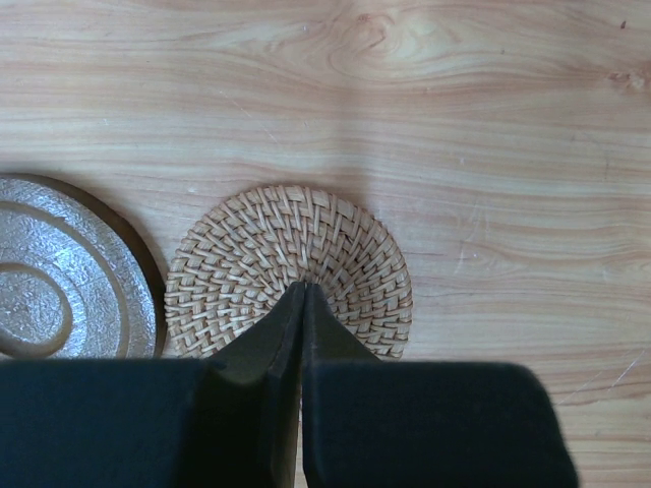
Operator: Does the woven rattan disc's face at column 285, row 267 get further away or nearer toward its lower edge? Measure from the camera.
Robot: further away
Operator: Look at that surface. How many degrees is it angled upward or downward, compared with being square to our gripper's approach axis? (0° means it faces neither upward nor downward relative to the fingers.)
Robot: 39° upward
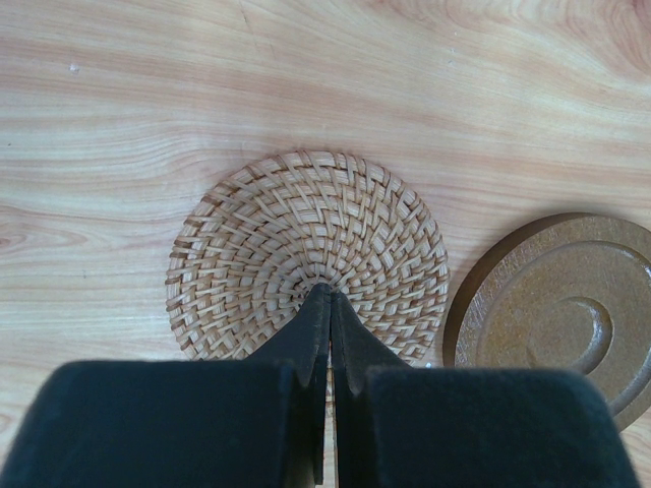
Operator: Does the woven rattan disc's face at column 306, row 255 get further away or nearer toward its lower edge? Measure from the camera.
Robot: further away
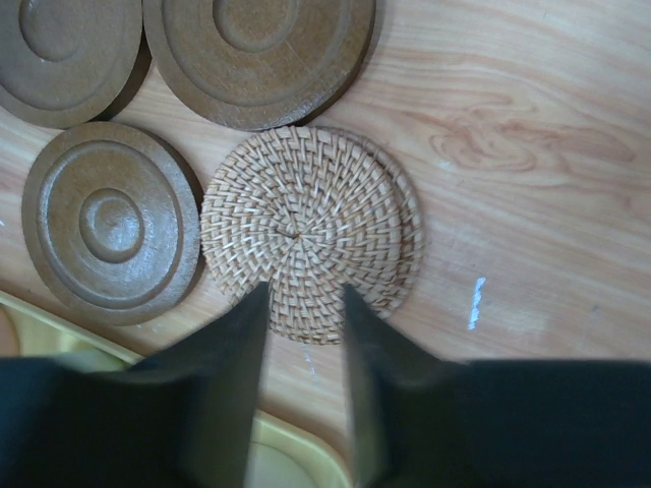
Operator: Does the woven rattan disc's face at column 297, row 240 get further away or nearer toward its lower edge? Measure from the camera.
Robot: further away
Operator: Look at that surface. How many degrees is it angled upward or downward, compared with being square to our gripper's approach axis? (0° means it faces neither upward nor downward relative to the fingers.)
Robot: 38° upward
